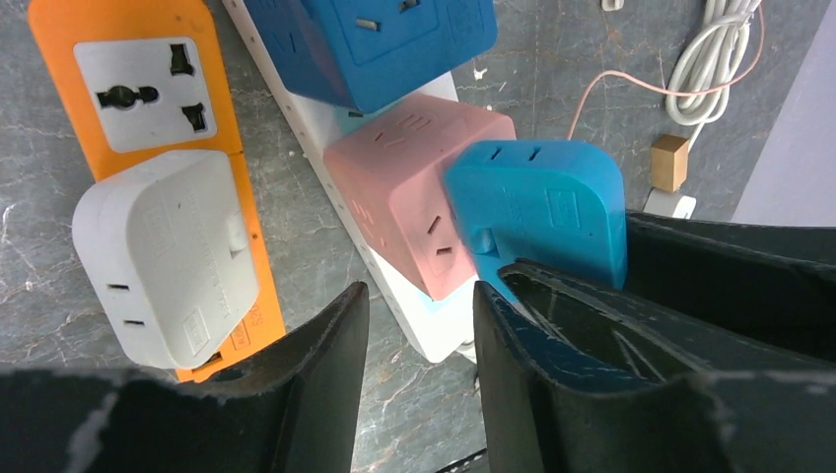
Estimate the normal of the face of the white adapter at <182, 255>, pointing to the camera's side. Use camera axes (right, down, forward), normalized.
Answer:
x=0.98, y=0.05, z=-0.17
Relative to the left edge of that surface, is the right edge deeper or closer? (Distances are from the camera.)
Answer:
deeper
